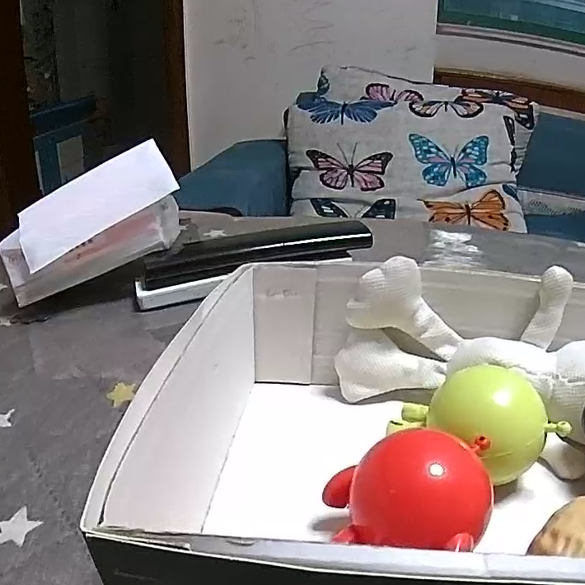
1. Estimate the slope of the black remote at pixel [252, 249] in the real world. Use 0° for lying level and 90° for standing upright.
2°
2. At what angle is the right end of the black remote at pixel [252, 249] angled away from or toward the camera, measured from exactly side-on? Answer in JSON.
{"direction": "away", "degrees": 9}
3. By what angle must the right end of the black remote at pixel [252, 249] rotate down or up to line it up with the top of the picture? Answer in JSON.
{"turn": "down", "degrees": 10}
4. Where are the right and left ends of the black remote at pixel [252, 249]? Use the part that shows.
[372, 232] and [135, 273]
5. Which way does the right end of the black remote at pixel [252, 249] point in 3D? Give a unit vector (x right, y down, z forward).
x=0.97, y=-0.16, z=0.20
